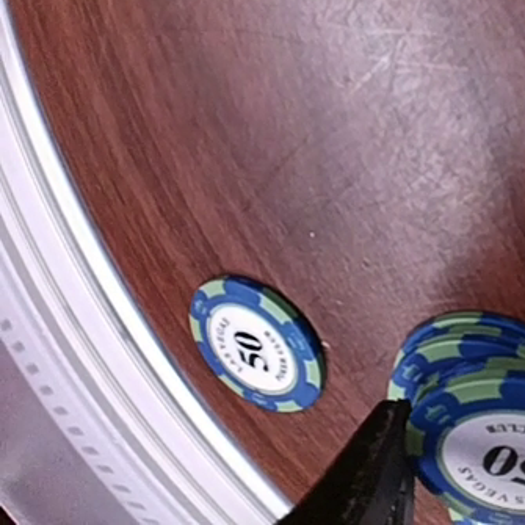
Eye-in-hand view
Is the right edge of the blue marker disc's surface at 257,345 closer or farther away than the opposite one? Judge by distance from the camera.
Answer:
closer
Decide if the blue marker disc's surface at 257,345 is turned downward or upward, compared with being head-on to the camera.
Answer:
downward
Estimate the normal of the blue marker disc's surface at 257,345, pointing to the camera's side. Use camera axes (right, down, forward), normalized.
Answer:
[-0.56, 0.44, -0.70]
